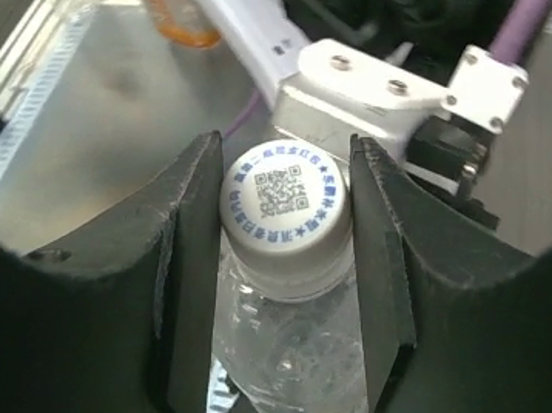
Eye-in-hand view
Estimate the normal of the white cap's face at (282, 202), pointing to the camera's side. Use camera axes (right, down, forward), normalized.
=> x=-0.07, y=-0.48, z=-0.87
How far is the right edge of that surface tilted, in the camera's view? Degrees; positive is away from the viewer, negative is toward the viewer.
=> -4
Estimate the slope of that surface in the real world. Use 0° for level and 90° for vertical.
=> 8°
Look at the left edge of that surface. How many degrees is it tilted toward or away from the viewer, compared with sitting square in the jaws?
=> 3° away
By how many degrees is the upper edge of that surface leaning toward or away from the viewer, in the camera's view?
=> 29° away
